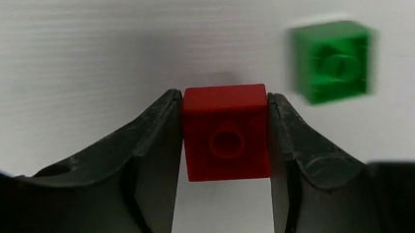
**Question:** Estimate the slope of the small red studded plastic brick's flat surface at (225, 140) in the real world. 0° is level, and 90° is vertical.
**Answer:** 13 degrees.

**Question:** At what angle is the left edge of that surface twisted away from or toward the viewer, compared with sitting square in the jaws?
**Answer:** Toward by 2 degrees.

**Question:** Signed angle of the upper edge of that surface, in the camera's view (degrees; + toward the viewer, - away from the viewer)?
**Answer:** 34

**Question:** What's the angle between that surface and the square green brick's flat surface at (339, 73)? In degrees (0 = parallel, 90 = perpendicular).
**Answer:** 13 degrees.

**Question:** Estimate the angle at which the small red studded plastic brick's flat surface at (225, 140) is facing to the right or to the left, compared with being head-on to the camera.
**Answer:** 0 degrees.

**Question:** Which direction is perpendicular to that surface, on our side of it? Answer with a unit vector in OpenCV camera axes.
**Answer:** x=-0.05, y=0.52, z=-0.86

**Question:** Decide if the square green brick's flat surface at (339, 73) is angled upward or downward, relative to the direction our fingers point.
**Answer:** Up.

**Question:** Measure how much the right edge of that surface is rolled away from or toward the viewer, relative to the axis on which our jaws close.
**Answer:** Away by 13 degrees.

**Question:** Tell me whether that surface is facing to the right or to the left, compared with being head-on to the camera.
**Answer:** Right.

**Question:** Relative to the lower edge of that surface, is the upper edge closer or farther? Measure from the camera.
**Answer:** Closer.

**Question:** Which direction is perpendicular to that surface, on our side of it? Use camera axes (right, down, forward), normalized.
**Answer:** x=0.14, y=0.42, z=-0.90

